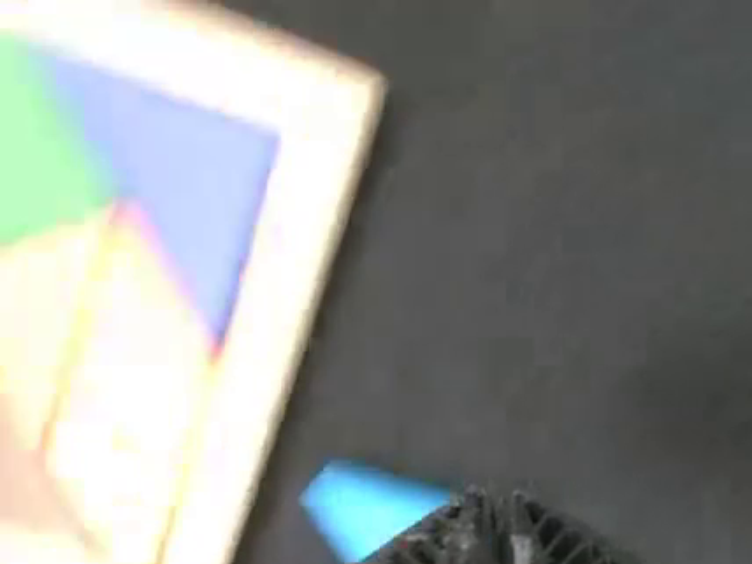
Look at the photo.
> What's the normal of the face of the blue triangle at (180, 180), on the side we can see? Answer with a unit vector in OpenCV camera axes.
(-0.18, 0.05, -0.98)
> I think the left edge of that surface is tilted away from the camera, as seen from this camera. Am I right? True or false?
True.
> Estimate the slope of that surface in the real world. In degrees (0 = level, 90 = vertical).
0 degrees.
